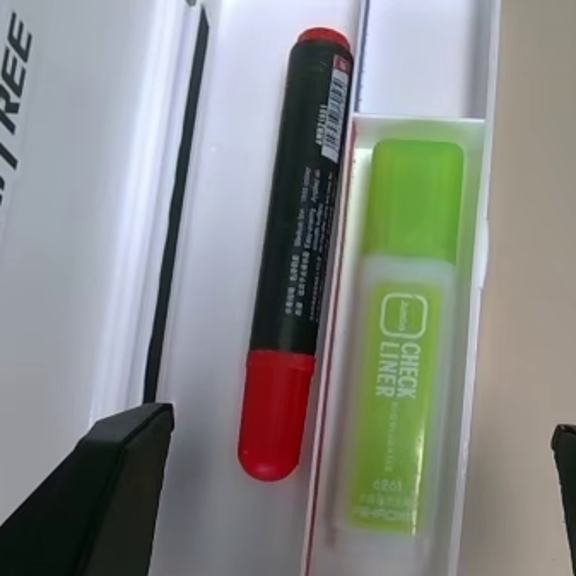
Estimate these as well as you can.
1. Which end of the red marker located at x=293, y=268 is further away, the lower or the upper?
upper
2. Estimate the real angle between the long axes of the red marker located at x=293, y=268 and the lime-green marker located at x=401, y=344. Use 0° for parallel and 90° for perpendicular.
1 degree
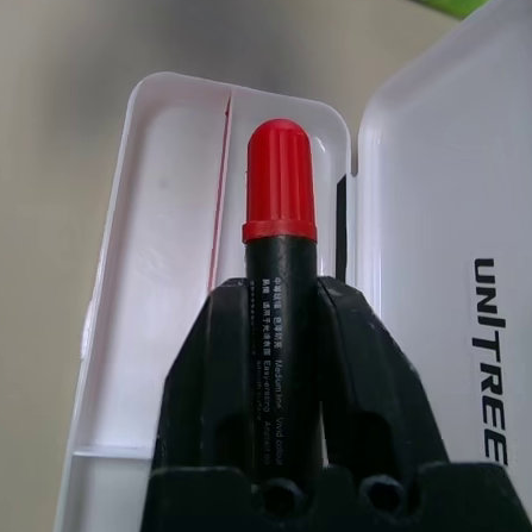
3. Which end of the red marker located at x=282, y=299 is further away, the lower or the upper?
upper
